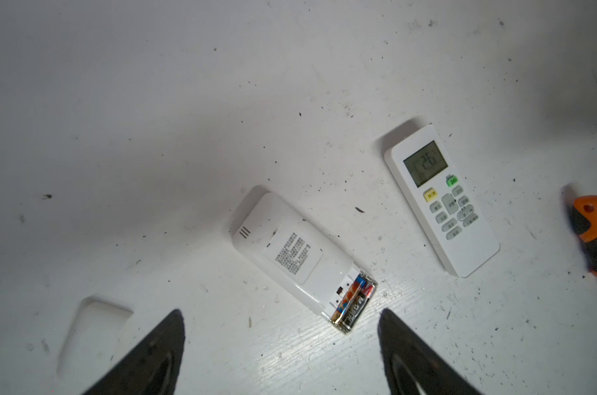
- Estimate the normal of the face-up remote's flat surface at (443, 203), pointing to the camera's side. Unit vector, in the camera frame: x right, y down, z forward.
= x=0.20, y=-0.06, z=-0.98
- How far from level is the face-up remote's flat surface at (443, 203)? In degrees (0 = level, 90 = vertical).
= 1°
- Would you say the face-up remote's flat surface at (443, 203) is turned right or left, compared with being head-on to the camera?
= Right
